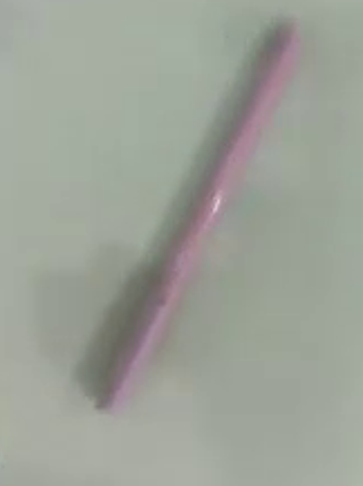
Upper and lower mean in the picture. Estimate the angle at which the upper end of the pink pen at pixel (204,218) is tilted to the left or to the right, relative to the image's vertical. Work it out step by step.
Ends: upper (298,27); lower (108,409)
Result: 26 degrees right

